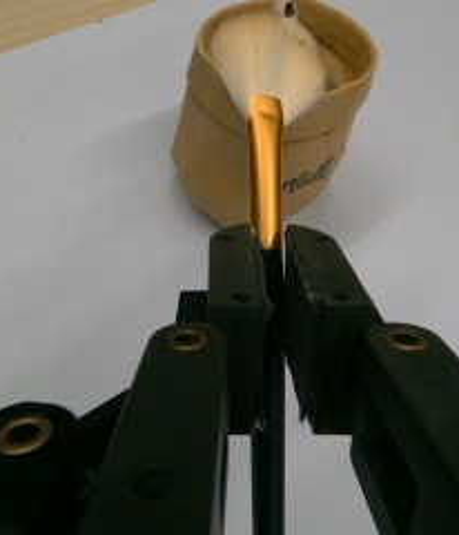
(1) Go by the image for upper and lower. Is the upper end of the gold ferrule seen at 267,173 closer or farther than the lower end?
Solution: farther
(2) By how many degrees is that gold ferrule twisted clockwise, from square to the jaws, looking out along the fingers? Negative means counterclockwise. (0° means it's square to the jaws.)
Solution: -1
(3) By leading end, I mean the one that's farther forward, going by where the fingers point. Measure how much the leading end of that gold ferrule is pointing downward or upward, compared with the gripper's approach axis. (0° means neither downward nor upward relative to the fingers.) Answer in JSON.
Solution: {"direction": "up", "degrees": 68}
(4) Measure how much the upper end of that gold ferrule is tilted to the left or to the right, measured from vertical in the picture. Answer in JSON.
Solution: {"direction": "left", "degrees": 1}
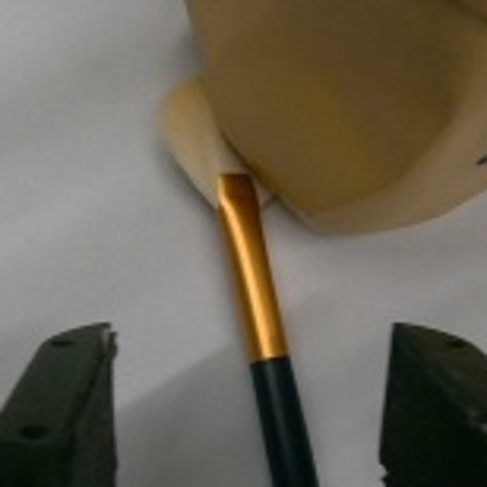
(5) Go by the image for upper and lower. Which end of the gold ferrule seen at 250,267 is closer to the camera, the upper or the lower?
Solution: lower
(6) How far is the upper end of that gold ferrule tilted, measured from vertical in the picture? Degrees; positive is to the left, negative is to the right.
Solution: 11
